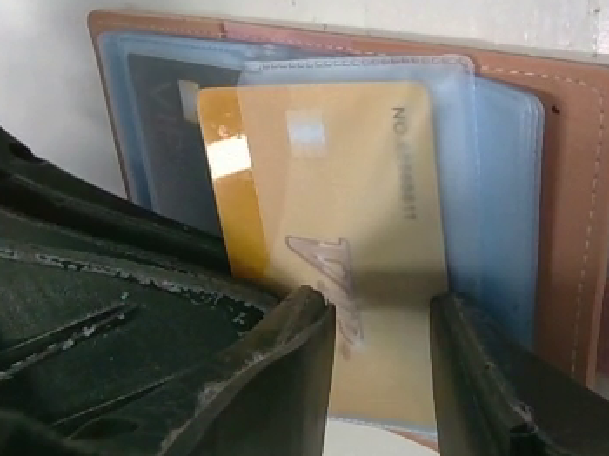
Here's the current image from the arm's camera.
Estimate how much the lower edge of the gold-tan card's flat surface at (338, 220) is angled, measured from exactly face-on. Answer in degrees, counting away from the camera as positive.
25
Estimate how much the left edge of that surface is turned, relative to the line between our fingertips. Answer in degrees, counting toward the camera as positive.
-21
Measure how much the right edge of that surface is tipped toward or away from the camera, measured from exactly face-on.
toward the camera by 28 deg
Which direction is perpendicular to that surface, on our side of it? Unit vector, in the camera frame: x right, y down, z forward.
[-0.47, 0.39, -0.79]
